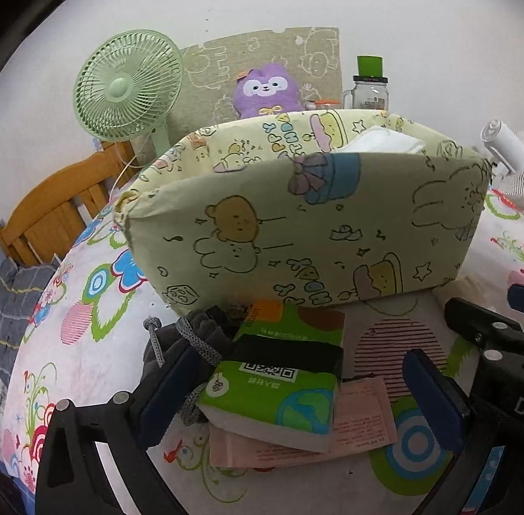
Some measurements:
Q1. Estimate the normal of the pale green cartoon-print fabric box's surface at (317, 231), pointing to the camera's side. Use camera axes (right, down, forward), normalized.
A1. [0.03, 0.68, -0.73]

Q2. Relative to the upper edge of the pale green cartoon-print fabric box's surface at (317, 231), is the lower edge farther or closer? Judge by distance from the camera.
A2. farther

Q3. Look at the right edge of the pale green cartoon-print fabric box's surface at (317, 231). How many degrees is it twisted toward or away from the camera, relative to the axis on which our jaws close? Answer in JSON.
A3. {"direction": "away", "degrees": 7}

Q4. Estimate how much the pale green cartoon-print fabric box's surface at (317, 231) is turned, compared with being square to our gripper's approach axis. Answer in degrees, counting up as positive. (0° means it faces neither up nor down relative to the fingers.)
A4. -32

